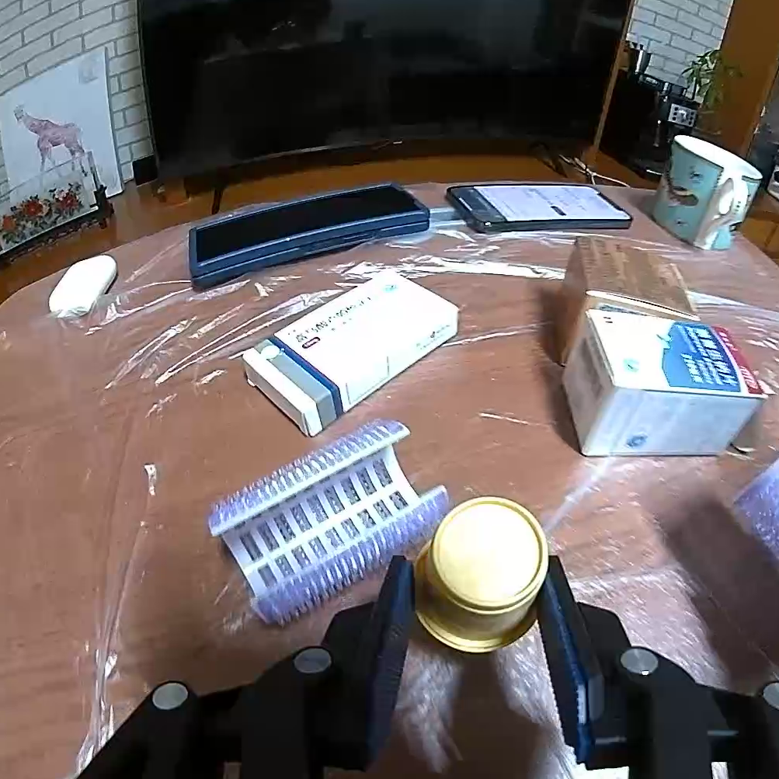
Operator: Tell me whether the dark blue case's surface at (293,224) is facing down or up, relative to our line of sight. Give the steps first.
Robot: Normal (right, down, forward): (-0.02, -0.70, -0.72)
Result: up
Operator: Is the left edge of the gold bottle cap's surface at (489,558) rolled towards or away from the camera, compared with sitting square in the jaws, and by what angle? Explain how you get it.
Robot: Normal (right, down, forward): (-0.04, -0.65, -0.76)
Line between the fingertips: (0.99, 0.00, -0.16)
Result: 5° towards
